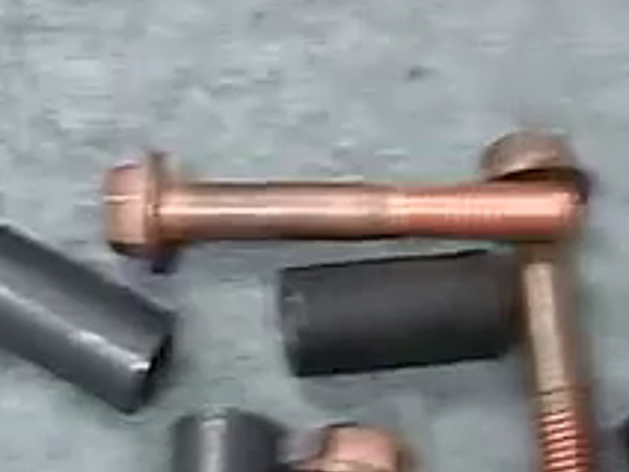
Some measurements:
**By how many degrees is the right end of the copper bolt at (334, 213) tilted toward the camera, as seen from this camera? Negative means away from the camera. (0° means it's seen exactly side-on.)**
1

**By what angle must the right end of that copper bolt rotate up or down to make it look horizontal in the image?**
0 degrees.

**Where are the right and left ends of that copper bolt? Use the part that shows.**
(580, 212) and (104, 213)

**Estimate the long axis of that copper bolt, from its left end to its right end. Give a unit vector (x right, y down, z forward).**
[1.00, 0.01, -0.04]

